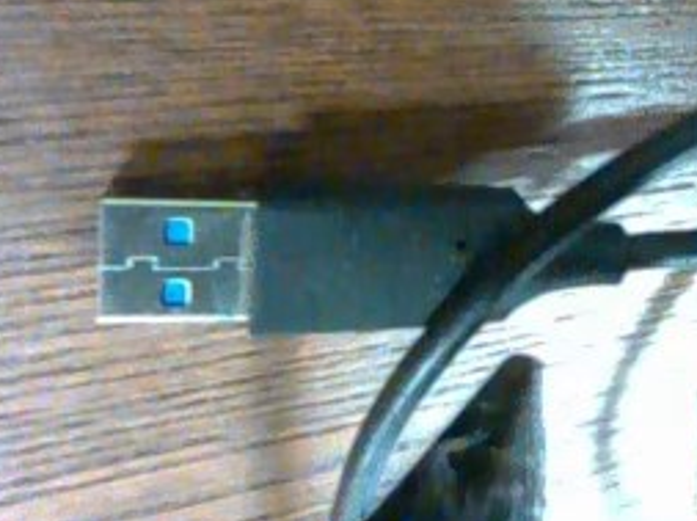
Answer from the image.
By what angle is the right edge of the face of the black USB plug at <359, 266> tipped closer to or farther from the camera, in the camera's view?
farther from the camera by 5 deg

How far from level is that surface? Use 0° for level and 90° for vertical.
12 deg

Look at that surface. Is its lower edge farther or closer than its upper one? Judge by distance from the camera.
farther

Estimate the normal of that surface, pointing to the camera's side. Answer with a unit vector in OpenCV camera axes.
[0.06, 0.49, -0.87]

